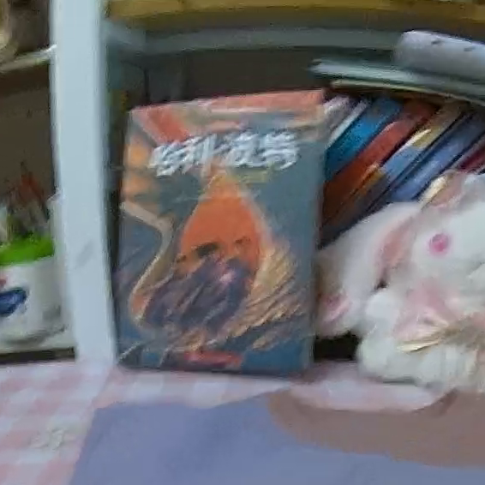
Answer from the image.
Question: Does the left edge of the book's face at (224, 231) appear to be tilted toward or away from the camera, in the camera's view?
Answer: Away

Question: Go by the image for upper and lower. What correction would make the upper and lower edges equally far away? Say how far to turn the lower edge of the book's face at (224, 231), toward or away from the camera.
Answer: Turn it 7 deg away from the camera

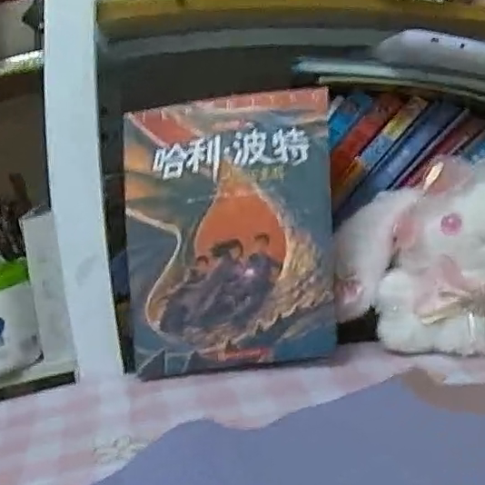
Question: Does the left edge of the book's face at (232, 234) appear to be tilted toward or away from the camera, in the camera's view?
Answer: Away

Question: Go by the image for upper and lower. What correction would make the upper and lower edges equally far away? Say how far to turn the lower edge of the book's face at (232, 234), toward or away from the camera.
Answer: Turn it 7 deg away from the camera

